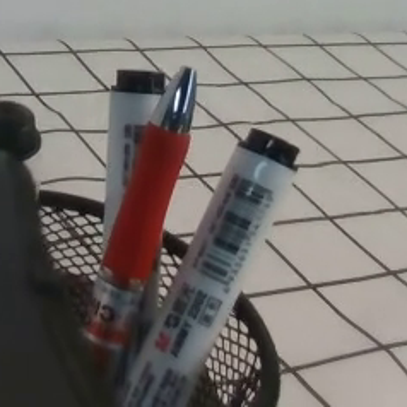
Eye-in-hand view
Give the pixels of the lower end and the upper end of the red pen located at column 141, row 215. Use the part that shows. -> column 97, row 369 and column 184, row 66
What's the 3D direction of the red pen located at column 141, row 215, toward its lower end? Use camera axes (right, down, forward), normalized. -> [-0.29, 0.93, 0.22]
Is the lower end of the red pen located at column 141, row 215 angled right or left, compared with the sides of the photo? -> Left
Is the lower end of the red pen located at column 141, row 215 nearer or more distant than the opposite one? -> More distant
